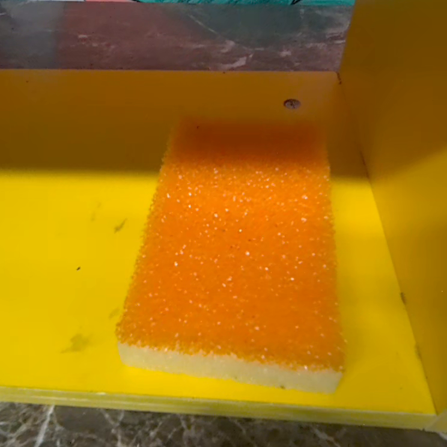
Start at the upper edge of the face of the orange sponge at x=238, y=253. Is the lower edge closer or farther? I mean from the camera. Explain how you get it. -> Normal (right, down, forward): (0.01, -0.67, -0.74)
Result: Closer
